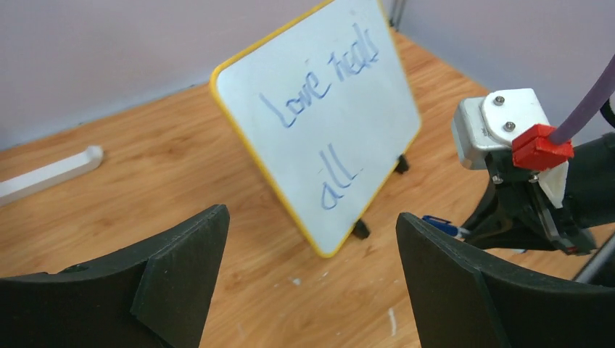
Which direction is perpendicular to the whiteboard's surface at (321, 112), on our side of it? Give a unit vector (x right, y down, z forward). x=0.67, y=0.00, z=-0.74
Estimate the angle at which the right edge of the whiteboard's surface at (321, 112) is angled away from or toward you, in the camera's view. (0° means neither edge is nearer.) 45 deg away
